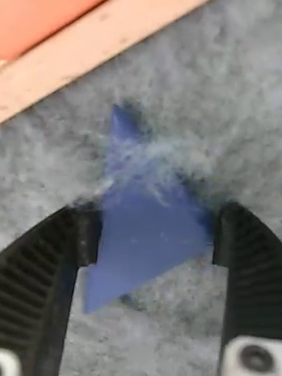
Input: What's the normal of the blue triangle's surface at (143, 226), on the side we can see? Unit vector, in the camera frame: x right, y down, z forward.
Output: (-0.05, 0.54, -0.84)
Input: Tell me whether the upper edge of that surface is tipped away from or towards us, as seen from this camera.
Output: towards us
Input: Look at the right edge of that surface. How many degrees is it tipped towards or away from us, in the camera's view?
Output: towards us by 3°
